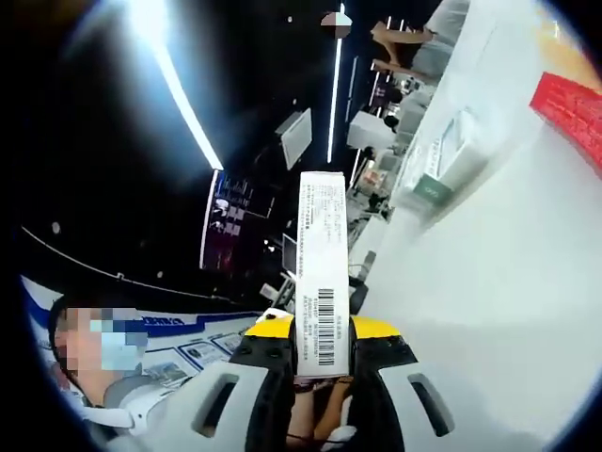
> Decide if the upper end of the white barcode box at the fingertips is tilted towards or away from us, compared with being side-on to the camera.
Away.
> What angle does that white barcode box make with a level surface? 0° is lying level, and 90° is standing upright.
27 degrees.
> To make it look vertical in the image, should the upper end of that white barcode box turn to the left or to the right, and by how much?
0 degrees.
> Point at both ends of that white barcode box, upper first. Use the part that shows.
(x=321, y=172) and (x=322, y=377)
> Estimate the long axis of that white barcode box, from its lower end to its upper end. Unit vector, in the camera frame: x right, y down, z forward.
(0.03, -0.92, 0.40)
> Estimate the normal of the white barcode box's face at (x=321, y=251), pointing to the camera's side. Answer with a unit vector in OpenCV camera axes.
(-0.09, -0.38, -0.92)
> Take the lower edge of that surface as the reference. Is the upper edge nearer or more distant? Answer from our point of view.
More distant.
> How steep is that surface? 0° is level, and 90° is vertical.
89 degrees.
